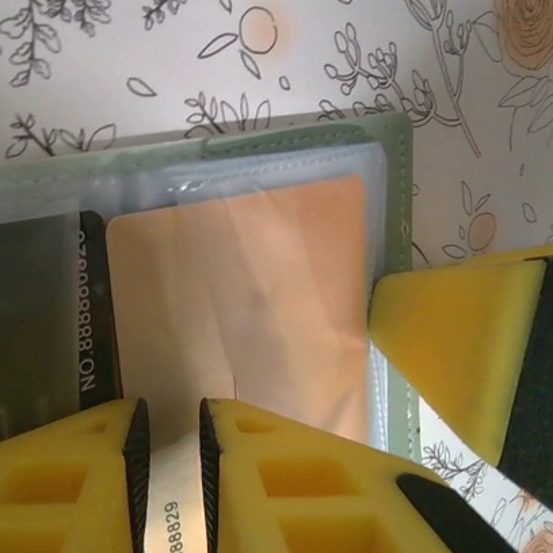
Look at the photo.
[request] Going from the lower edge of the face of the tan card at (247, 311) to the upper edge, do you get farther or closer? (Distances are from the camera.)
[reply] Closer
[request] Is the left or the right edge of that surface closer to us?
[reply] Left
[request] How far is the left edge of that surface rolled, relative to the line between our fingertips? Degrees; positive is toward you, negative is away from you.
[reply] 27
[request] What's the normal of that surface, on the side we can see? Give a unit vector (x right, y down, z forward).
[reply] x=0.62, y=0.20, z=-0.75
